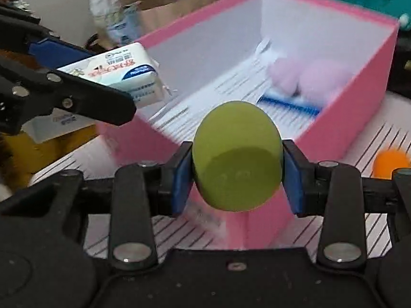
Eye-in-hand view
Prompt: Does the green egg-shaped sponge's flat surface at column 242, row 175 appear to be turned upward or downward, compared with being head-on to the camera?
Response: down

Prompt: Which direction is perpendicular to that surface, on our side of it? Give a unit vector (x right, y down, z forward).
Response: (0.06, 0.49, -0.87)

